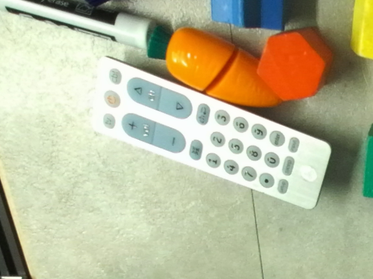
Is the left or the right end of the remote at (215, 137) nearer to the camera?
the right end
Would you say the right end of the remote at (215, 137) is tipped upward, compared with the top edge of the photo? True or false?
false
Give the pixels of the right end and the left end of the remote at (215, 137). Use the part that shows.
(324, 181) and (91, 88)
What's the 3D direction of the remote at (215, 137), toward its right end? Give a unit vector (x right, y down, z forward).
x=0.90, y=0.33, z=-0.28
